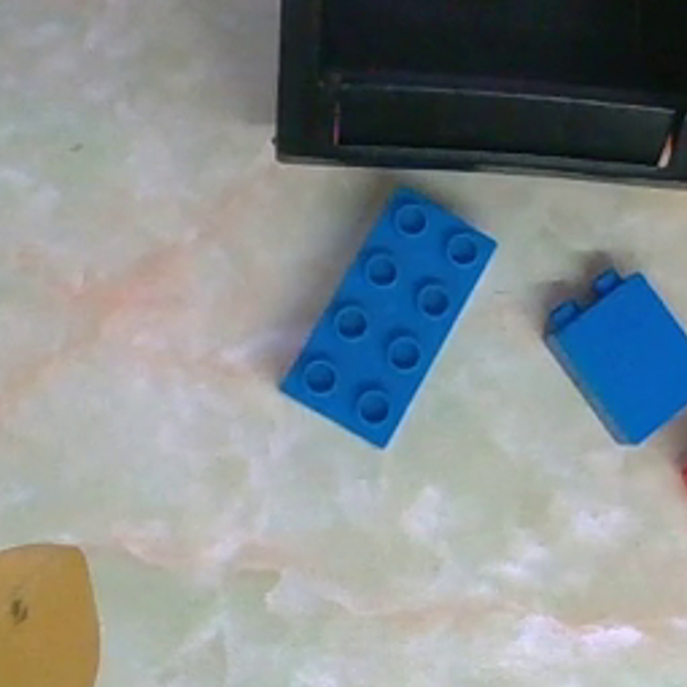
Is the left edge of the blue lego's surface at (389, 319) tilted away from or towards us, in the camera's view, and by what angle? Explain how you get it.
Normal (right, down, forward): (0.07, -0.06, -1.00)
Result: 6 degrees towards
